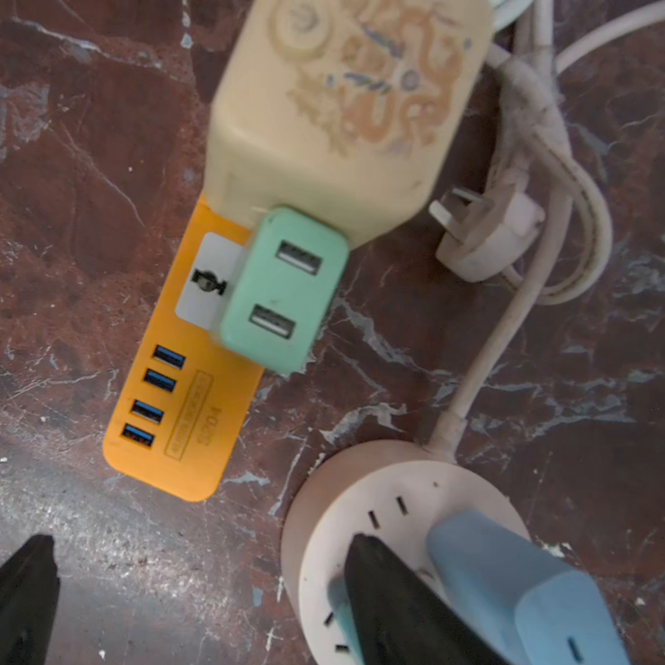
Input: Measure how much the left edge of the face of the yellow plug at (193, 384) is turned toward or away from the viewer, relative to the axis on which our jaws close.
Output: 1° toward the viewer.
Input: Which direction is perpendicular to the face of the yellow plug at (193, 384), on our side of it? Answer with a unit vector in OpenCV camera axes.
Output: x=0.34, y=0.00, z=-0.94
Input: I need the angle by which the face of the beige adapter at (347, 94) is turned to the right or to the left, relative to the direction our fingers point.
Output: 1° to the right.
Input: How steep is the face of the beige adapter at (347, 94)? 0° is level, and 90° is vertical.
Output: 2°.
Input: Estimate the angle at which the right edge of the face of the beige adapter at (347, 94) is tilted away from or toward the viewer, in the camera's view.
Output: 22° away from the viewer.
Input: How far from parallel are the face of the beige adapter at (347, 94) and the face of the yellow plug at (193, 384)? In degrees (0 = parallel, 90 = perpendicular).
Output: 1°.
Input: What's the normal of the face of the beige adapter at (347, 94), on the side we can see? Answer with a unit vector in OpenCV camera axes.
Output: x=0.34, y=0.02, z=-0.94
